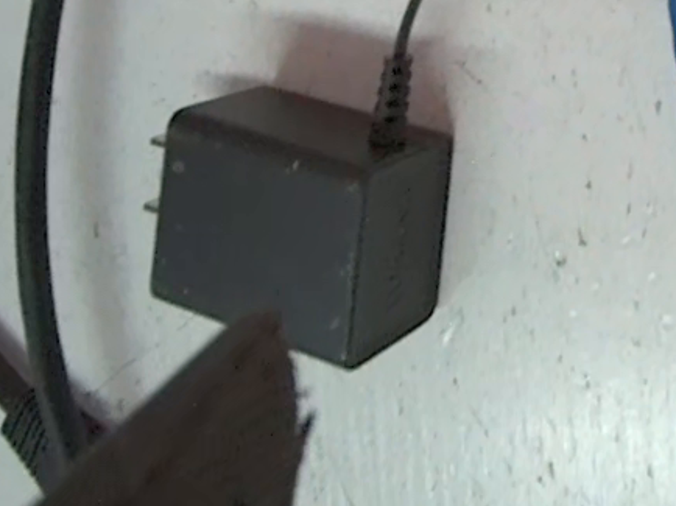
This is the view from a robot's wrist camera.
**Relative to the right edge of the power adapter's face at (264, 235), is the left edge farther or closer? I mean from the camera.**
Farther

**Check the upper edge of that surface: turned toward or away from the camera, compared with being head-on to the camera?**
Toward the camera

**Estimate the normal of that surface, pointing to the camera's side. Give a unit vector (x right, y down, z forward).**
x=-0.66, y=0.26, z=-0.71

